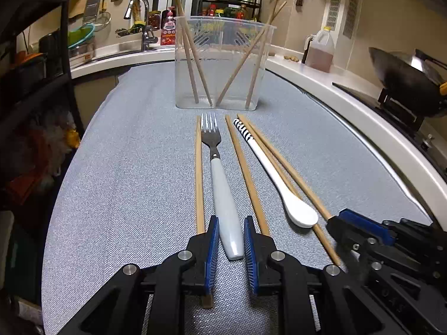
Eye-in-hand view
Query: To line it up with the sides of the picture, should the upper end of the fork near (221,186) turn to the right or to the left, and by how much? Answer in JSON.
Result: {"turn": "right", "degrees": 11}
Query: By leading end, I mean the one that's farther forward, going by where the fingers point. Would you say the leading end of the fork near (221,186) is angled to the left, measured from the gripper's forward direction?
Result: Yes.
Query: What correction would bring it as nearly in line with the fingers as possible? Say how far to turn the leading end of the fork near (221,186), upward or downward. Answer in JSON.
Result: {"turn": "down", "degrees": 27}
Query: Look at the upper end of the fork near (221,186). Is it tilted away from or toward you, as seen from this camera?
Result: Away.
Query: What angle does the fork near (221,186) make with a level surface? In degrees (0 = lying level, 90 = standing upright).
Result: 3°.
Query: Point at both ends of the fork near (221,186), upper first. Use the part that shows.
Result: (207,113) and (236,259)
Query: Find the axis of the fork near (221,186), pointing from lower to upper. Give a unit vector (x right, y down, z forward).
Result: x=-0.15, y=-0.63, z=0.76
